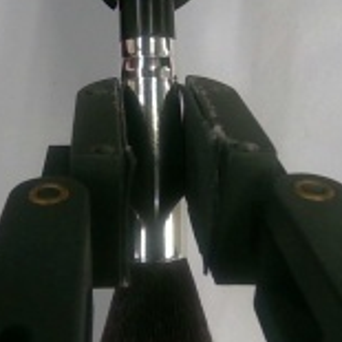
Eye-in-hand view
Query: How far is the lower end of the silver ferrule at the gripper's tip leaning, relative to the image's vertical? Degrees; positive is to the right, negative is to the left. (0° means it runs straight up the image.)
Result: 0
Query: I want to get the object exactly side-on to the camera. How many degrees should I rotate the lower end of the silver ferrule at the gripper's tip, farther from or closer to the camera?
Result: Turn it closer to the camera by 4 degrees
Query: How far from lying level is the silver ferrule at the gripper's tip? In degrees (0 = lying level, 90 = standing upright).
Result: 10 degrees
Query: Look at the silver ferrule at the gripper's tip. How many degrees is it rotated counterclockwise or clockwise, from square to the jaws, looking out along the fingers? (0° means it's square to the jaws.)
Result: CCW by 1 degree
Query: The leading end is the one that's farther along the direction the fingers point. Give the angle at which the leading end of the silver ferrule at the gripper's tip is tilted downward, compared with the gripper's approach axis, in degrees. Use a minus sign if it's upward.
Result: -74
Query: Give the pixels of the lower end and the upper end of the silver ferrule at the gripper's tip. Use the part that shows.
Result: (152, 261) and (151, 37)
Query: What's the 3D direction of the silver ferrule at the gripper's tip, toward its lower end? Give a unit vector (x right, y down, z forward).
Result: (0.00, 0.99, 0.11)
